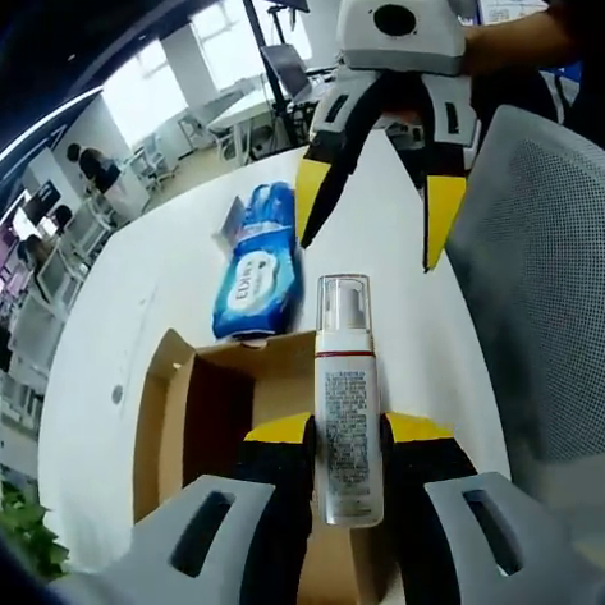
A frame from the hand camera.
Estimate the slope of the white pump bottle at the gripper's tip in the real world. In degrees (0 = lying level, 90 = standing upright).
9 degrees
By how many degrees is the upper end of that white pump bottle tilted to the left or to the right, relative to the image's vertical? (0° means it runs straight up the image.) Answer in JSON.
{"direction": "left", "degrees": 2}
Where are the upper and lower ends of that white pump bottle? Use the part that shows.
(342, 274) and (350, 528)
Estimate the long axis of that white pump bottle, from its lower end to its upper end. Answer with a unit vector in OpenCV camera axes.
(0.05, -0.90, 0.43)
